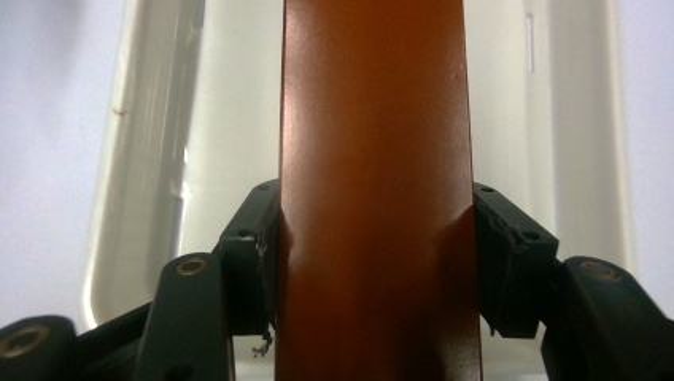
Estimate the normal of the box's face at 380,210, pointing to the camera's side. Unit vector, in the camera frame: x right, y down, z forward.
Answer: (0.00, -0.13, -0.99)
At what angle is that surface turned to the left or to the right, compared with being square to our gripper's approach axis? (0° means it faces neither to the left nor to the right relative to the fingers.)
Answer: 0°
